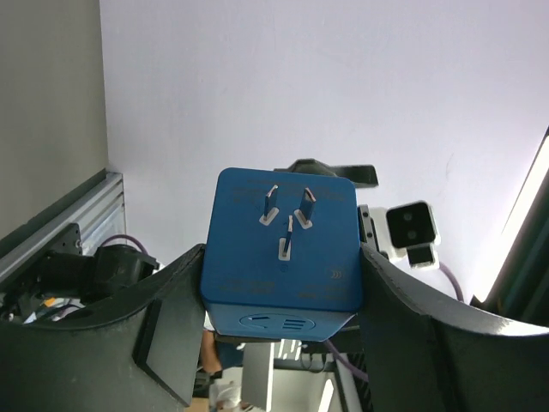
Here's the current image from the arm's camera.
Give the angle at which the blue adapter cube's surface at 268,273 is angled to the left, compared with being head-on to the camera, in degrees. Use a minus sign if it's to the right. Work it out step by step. Normal (right, down, forward): [0.10, -0.51, -0.86]
Result: -5
